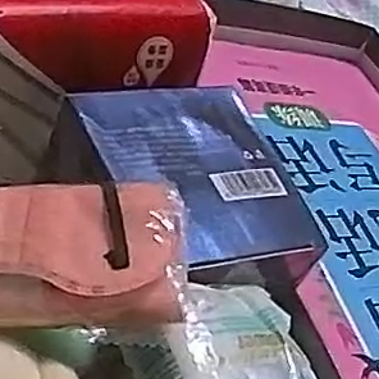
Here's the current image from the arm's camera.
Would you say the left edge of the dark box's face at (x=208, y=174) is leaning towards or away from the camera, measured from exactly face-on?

Towards.

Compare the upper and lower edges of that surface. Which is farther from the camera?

Upper.

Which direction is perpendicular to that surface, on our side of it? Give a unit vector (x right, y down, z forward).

[0.40, -0.63, -0.66]

